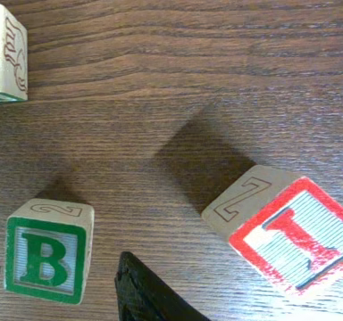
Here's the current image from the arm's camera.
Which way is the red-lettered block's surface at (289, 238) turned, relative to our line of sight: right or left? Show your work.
Normal (right, down, forward): (0.17, 0.11, -0.98)
Result: Right
